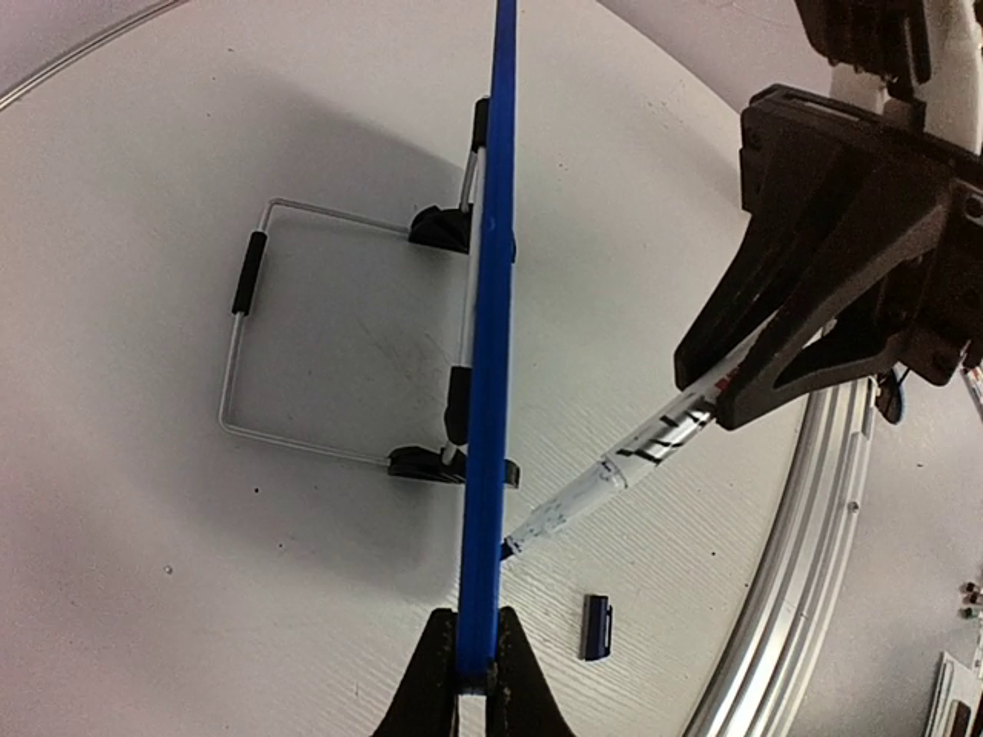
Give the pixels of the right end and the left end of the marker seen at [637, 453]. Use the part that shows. [765, 339] and [502, 558]
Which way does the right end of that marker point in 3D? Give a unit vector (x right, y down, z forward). x=0.80, y=-0.59, z=0.10
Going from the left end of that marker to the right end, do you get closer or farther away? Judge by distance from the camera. farther away
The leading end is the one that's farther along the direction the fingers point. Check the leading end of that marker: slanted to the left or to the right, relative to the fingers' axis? right
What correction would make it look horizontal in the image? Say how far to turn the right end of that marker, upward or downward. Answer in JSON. {"turn": "down", "degrees": 40}
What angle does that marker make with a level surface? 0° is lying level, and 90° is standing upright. 23°
